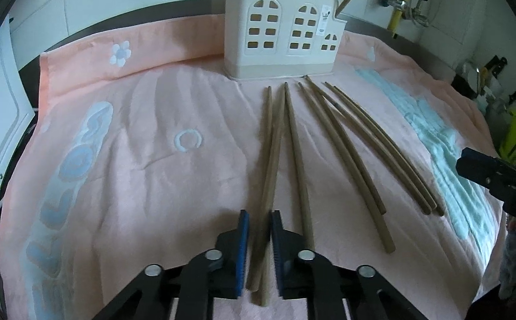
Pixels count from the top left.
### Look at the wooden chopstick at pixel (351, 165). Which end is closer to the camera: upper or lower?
The lower end.

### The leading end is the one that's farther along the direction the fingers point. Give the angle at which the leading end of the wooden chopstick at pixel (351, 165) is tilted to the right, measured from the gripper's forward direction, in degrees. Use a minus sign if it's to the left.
-13

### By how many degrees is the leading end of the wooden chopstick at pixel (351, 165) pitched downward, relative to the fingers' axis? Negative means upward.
-36

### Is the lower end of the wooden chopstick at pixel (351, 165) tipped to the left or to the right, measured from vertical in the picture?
To the right.

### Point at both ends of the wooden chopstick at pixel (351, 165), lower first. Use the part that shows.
(391, 252) and (298, 83)

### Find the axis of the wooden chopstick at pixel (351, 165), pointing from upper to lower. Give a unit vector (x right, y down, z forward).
(0.18, 0.75, -0.63)

